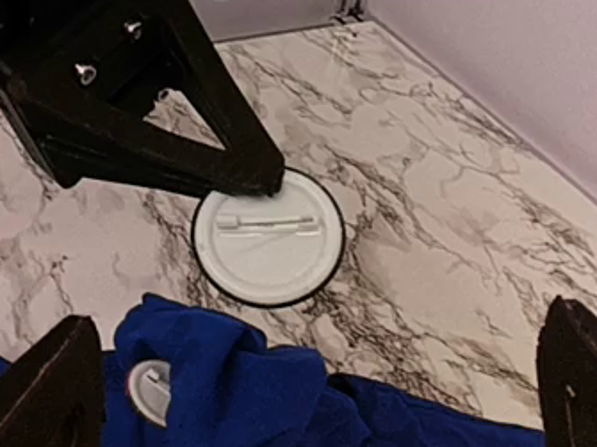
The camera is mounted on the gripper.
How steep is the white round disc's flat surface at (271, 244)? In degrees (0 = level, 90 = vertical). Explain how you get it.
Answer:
Normal (right, down, forward): [0.07, -0.33, -0.94]
Up: [0.17, -0.68, -0.71]
Result: 25°
